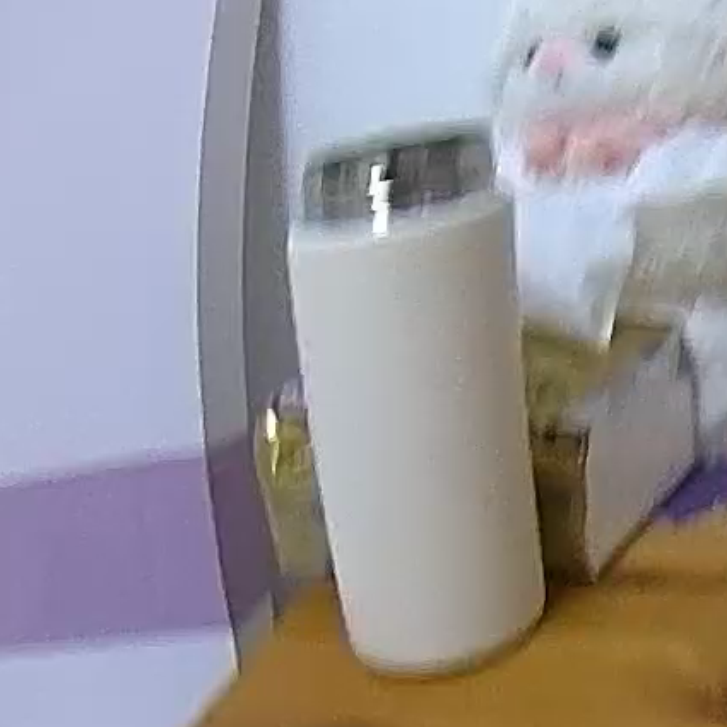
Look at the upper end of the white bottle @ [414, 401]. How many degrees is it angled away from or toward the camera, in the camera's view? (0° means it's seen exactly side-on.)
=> 18° toward the camera
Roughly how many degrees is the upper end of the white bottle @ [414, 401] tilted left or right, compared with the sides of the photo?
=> 4° left
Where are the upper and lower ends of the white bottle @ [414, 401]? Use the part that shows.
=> [404, 134] and [444, 671]
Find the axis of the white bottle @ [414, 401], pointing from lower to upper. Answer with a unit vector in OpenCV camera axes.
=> (-0.14, -0.96, -0.26)
